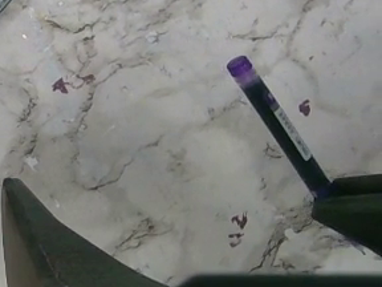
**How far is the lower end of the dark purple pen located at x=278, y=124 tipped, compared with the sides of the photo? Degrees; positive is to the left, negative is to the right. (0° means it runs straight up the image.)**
-33

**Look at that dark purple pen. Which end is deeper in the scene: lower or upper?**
Lower

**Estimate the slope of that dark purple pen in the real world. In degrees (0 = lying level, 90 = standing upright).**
7°

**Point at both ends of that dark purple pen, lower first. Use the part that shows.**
x=325, y=196 and x=235, y=58

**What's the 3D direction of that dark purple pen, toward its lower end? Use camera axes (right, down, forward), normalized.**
(0.49, 0.75, 0.45)

